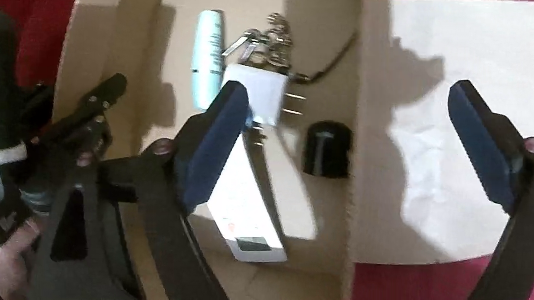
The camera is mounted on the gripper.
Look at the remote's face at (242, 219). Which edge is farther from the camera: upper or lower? Lower
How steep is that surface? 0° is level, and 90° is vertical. 22 degrees
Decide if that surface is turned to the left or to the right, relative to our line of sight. Left
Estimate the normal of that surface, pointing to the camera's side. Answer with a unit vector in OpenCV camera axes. (-0.15, 0.45, -0.88)
